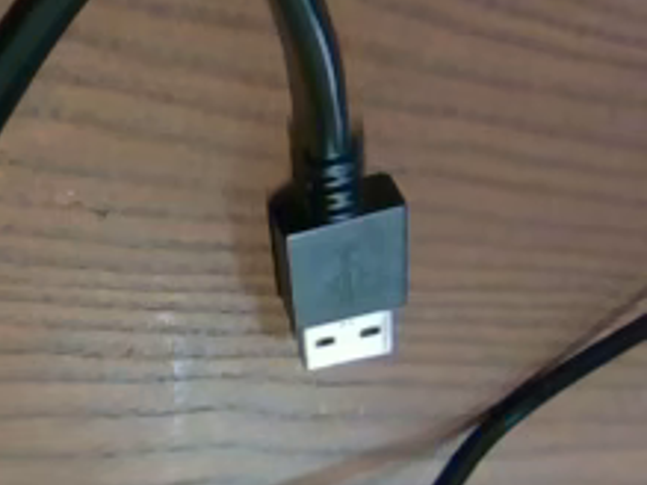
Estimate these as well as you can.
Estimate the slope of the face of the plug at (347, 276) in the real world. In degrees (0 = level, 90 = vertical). 18 degrees
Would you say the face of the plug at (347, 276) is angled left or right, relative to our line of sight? right
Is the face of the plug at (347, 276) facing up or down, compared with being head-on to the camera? down
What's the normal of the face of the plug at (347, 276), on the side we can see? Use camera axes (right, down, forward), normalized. x=0.49, y=0.65, z=-0.58
